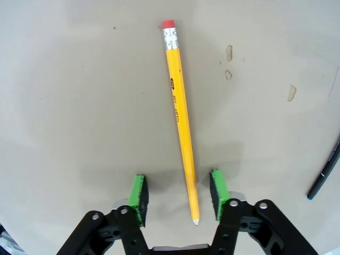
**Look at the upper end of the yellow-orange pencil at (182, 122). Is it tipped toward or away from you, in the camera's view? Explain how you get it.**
Ends: upper (166, 20); lower (196, 224)
Axis, lower to upper (right, down, forward): (-0.16, -0.88, -0.44)
Result: toward me

